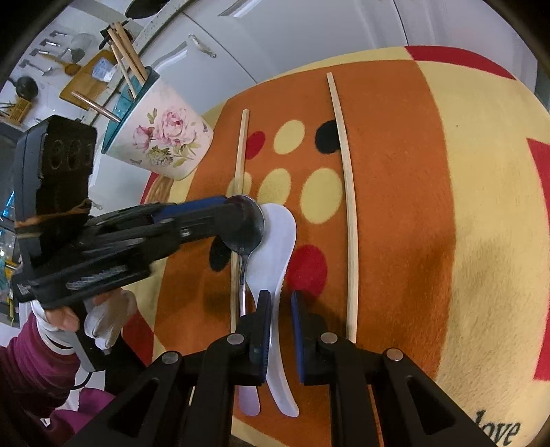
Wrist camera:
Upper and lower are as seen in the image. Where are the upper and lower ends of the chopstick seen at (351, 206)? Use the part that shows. (329, 72) and (350, 342)
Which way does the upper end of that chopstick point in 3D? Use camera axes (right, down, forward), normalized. [0.07, -0.93, 0.36]
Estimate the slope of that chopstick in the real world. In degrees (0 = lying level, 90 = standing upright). 0°.
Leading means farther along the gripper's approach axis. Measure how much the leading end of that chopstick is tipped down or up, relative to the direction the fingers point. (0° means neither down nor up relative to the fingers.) Up by 60°.
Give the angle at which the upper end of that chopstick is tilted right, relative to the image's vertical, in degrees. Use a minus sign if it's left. -4
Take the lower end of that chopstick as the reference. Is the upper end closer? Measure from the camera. No.
